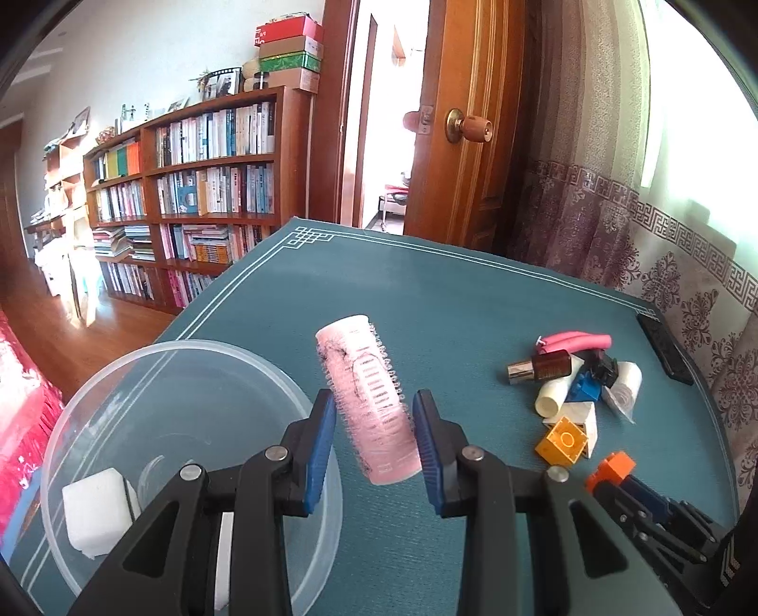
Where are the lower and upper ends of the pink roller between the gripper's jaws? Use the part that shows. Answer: <403, 481> and <338, 320>
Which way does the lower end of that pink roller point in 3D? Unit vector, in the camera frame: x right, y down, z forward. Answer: (0.38, 0.87, -0.31)
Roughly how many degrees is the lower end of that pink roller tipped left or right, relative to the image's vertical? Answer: Right by 22 deg.
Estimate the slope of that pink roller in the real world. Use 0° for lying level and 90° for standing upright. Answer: 29 deg.
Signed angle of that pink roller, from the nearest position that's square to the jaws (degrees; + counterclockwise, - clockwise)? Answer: 26
